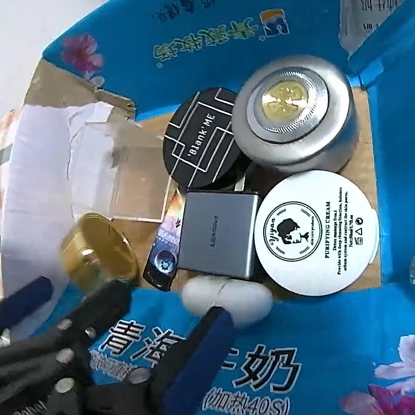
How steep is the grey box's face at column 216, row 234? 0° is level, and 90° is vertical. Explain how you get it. Normal (right, down, forward): x=-0.55, y=-0.20, z=-0.82
Up: x=-0.50, y=-0.14, z=-0.86
Result: 5°.
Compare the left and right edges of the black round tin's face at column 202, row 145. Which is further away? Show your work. Normal (right, down, forward): x=-0.53, y=-0.11, z=-0.84
Result: Left.
